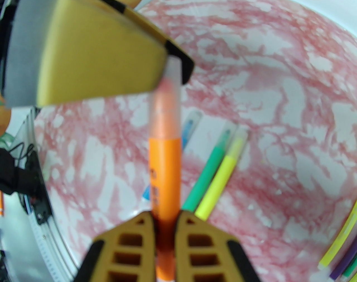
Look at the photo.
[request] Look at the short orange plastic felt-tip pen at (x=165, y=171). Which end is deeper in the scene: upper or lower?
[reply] The lower end.
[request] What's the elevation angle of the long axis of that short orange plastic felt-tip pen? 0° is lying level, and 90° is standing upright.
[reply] 27 deg.
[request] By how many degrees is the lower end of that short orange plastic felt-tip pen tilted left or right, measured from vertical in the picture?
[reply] Left by 1 deg.
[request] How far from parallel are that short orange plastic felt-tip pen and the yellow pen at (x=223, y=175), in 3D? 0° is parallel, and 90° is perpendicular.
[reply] 34 deg.
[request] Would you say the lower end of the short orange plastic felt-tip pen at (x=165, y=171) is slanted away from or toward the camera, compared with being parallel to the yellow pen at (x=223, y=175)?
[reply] Away from the camera.
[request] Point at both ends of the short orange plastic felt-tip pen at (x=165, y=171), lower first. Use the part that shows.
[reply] (x=163, y=280) and (x=167, y=56)
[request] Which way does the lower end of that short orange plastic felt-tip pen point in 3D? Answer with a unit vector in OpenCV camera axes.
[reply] x=-0.02, y=0.99, z=0.14
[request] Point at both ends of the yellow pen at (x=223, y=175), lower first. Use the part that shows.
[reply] (x=199, y=218) and (x=244, y=129)
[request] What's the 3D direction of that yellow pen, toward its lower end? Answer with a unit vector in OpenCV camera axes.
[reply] x=-0.48, y=0.85, z=-0.20
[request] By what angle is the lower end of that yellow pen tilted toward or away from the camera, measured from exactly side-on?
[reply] Toward the camera by 10 deg.
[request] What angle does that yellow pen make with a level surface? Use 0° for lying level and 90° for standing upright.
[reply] 3 deg.
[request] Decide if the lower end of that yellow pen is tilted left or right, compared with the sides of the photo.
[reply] Left.
